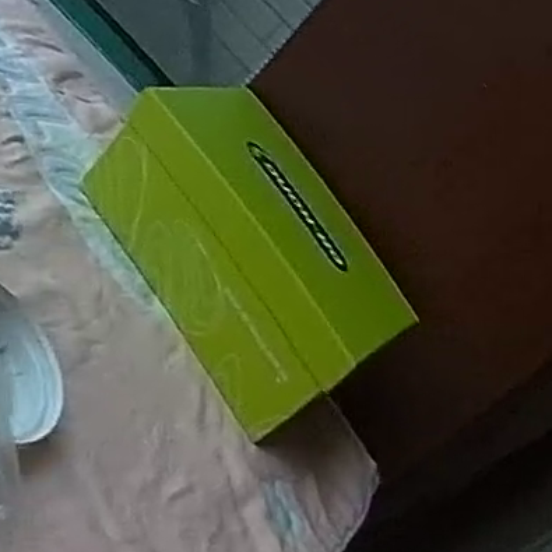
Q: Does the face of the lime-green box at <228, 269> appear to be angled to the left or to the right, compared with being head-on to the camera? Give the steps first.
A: Normal (right, down, forward): (-0.43, 0.15, -0.89)
Result: to the left
